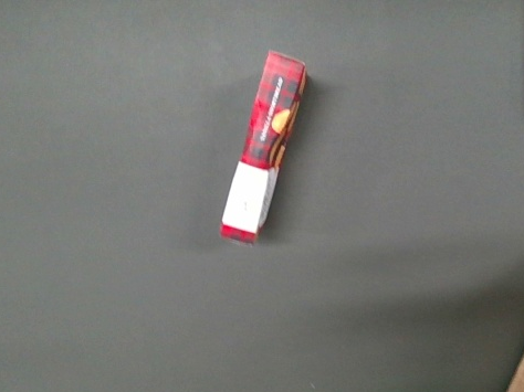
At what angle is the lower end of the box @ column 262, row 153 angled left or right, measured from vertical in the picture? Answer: left by 16 degrees
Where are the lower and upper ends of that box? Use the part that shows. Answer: column 236, row 240 and column 290, row 58
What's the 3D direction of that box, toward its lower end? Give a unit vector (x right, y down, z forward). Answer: x=-0.30, y=0.95, z=0.12
